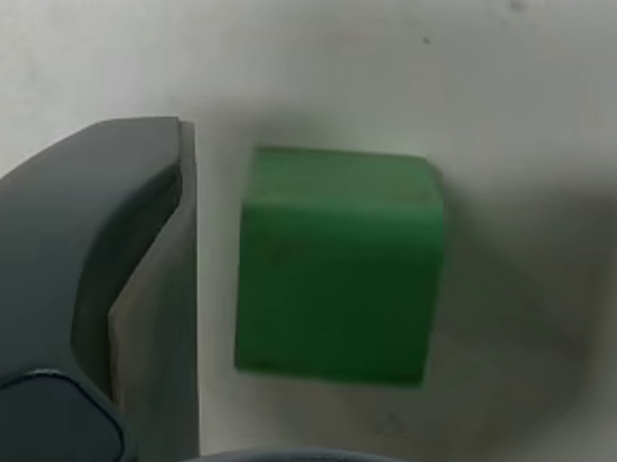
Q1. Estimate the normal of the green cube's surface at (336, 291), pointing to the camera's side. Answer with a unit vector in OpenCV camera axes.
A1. (-0.02, 0.36, -0.93)

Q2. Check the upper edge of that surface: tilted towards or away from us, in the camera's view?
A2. Towards

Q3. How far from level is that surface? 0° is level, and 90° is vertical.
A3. 2°

